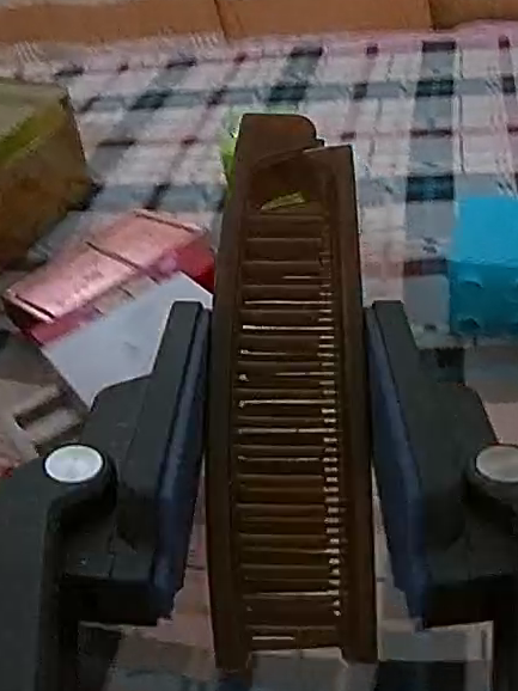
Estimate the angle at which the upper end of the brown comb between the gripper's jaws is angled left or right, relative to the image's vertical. 1 degree left.
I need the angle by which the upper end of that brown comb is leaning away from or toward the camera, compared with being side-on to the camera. 22 degrees away.
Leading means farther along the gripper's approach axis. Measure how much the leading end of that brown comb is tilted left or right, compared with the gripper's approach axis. 1 degree left.
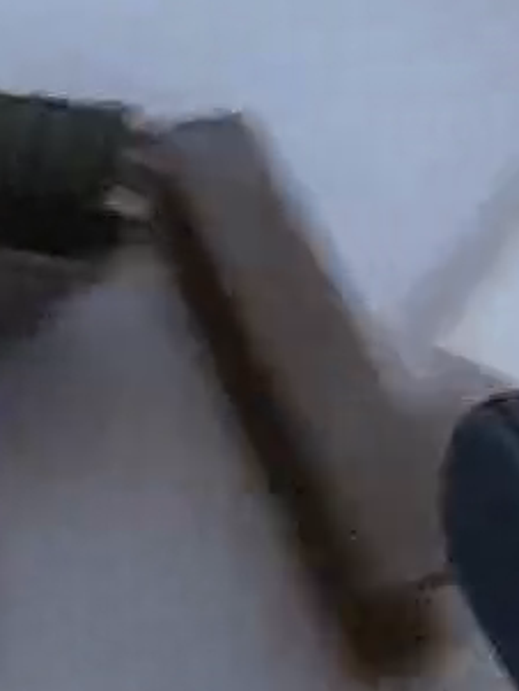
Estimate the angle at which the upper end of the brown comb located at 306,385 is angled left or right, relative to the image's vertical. 23 degrees left.
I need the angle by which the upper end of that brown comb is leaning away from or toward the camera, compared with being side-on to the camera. 27 degrees away.
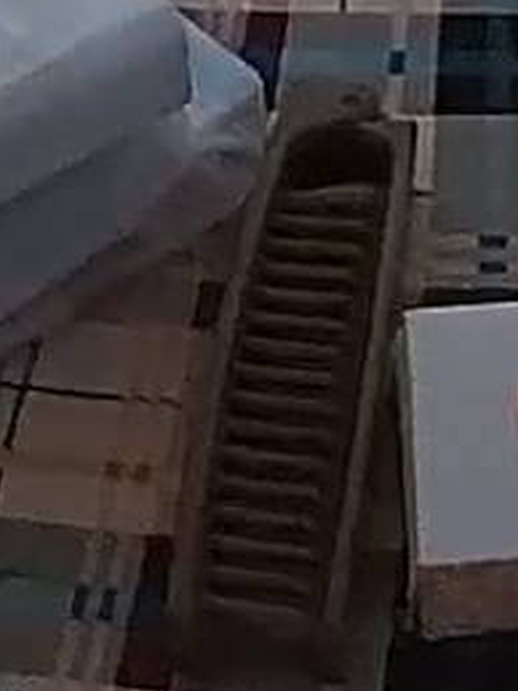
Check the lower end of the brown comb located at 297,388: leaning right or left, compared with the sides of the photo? Left.
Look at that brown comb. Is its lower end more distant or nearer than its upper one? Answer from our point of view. Nearer.
